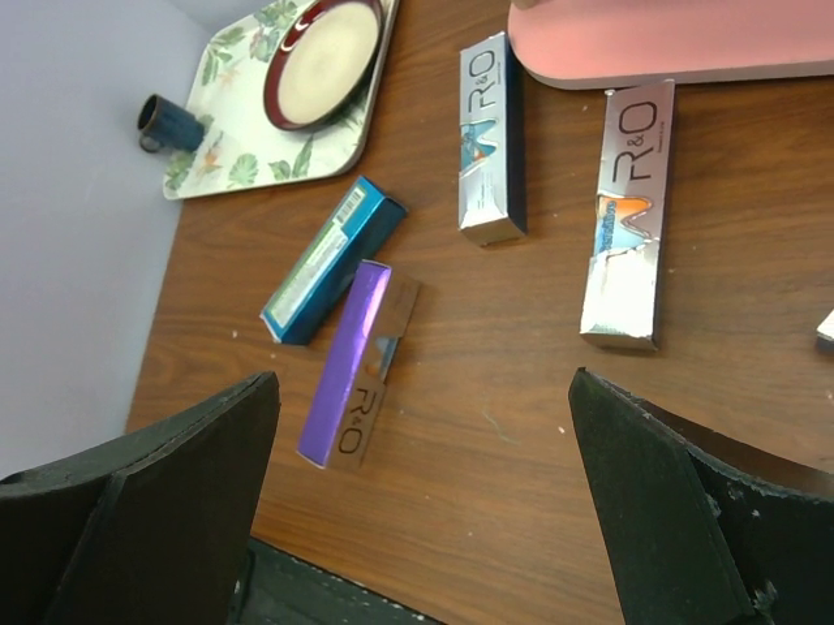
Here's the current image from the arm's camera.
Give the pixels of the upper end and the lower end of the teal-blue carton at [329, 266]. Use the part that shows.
[384, 192] and [274, 340]

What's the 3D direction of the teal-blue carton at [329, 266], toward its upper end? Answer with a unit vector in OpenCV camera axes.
x=0.61, y=-0.76, z=-0.22

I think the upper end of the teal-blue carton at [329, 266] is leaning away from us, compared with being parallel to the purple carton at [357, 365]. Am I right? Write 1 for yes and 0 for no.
0

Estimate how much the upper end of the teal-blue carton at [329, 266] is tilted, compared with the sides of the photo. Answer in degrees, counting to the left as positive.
-37

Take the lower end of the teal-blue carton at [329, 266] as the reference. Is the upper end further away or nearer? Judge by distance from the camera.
Nearer

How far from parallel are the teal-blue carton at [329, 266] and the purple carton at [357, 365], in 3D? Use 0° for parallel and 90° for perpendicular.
26 degrees

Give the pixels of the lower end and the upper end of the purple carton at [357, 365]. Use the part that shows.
[324, 468] and [389, 267]

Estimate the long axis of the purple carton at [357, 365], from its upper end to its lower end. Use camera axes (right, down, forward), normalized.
x=-0.31, y=0.95, z=-0.06

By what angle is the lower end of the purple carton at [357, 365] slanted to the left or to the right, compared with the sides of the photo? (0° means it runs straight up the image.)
18 degrees to the left

